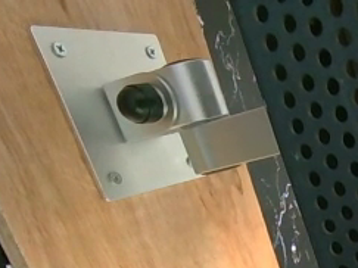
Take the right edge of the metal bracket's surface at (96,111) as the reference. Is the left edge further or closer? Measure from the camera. Closer.
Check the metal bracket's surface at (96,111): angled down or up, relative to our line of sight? Up.
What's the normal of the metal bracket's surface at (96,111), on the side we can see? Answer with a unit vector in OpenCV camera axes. x=0.72, y=-0.26, z=-0.65
